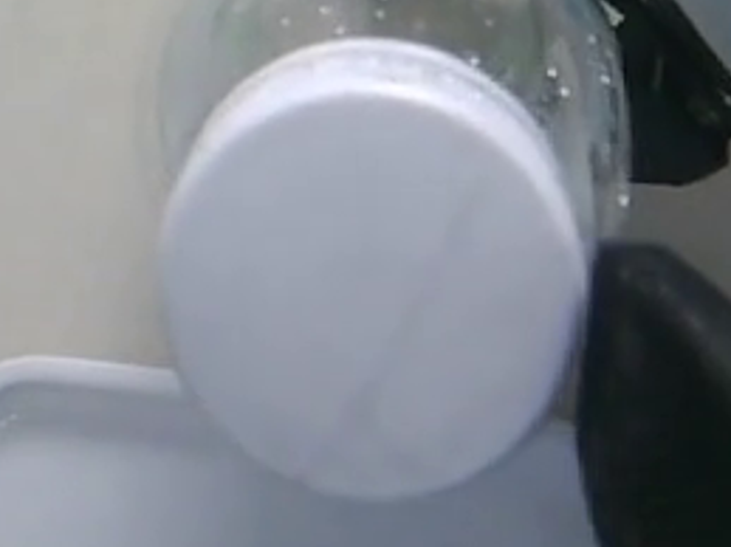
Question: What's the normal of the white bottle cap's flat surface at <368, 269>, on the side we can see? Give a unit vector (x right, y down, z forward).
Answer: [-0.14, 0.21, -0.97]

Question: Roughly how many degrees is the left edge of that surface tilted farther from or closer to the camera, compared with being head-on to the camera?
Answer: 8° farther.

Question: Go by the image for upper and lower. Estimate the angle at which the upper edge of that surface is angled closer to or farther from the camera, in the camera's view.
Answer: 12° closer.

